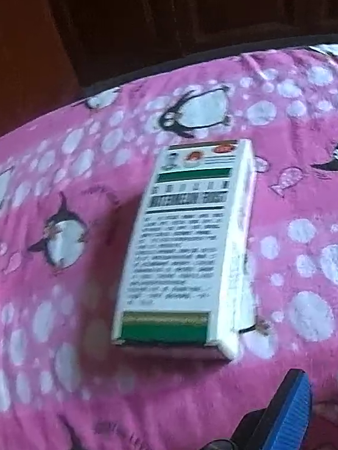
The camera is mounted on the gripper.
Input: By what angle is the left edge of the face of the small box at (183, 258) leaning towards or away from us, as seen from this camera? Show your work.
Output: Normal (right, down, forward): x=-0.37, y=-0.54, z=-0.76
Result: Away by 23°
